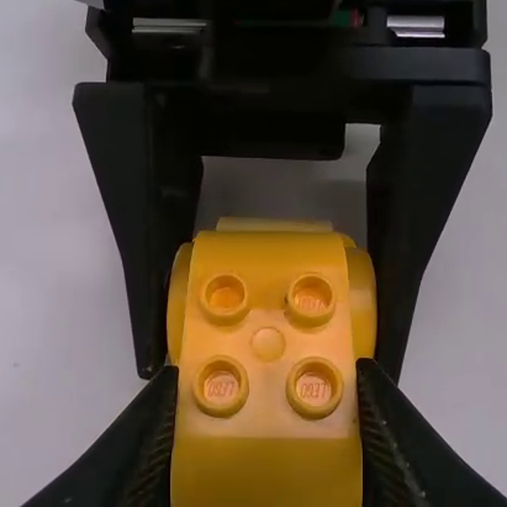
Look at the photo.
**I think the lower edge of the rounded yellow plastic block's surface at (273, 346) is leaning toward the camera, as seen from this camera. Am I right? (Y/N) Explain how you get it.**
Normal (right, down, forward): (-0.02, -0.47, -0.88)
Result: Y

